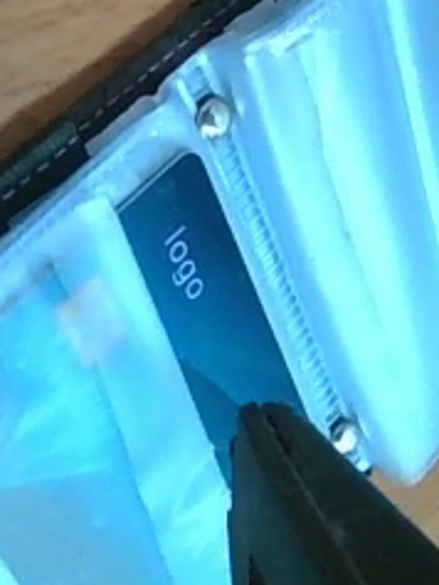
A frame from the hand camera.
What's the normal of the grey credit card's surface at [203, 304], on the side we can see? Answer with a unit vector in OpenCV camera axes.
(0.65, 0.26, -0.71)
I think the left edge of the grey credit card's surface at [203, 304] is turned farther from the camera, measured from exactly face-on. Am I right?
no
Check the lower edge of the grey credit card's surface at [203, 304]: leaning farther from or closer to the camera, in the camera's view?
farther from the camera
